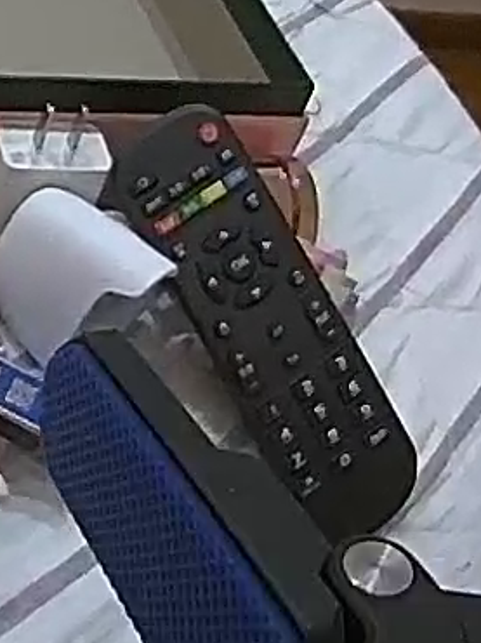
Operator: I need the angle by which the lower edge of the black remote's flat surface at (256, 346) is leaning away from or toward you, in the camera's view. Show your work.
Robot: Normal (right, down, forward): x=0.18, y=-0.14, z=-0.97
Result: 7 degrees toward.
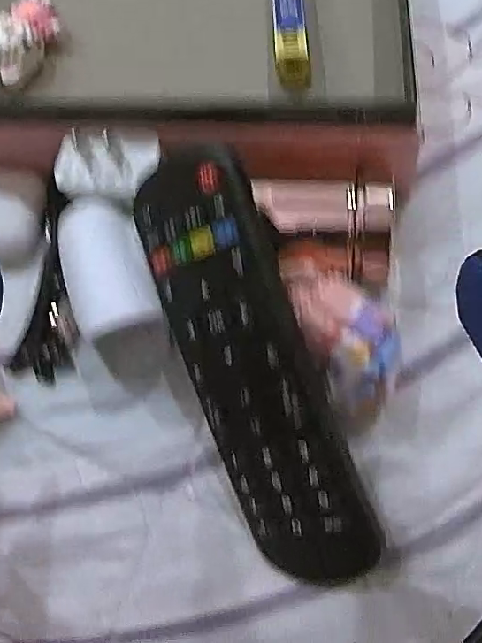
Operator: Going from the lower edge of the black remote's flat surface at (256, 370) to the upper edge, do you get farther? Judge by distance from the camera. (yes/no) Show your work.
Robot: Normal (right, down, forward): x=-0.54, y=0.20, z=-0.82
Result: No.
